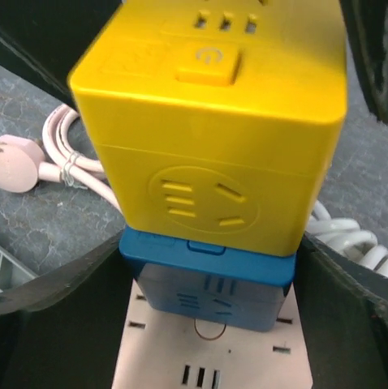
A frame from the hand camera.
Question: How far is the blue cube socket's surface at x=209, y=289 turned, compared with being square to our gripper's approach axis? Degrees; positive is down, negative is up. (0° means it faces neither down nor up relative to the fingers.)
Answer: 5

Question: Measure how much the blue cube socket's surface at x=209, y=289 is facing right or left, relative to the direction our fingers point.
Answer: 12 deg left

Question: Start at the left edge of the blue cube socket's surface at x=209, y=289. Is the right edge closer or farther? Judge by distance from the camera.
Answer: Closer

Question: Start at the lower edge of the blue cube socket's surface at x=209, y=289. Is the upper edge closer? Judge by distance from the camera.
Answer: Yes

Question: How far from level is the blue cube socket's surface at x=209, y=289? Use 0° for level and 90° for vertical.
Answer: 88 deg

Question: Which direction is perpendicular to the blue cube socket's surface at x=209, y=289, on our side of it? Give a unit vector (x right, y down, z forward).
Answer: x=-0.24, y=0.81, z=-0.54

